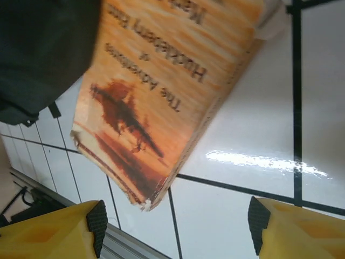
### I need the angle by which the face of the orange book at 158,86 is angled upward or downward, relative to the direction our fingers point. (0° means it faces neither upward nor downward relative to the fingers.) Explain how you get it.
Normal (right, down, forward): (-0.58, 0.32, -0.75)
Fingers: (0.00, -0.44, 0.90)
Result: Upward by 4 deg

